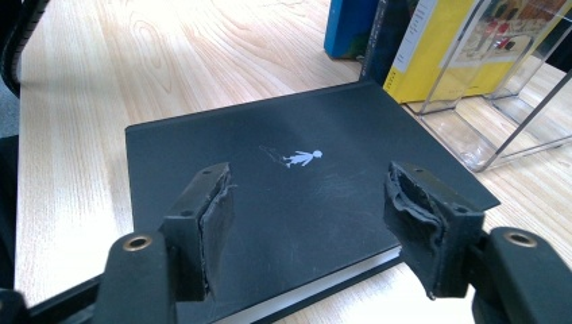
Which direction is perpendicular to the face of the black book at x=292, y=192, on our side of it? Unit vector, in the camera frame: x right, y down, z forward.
x=0.06, y=-0.66, z=-0.75

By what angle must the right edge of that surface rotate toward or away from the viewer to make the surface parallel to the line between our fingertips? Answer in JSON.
{"turn": "toward", "degrees": 3}

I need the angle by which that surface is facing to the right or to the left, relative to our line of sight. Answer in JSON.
{"direction": "right", "degrees": 6}

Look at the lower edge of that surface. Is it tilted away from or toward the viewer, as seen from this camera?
Toward

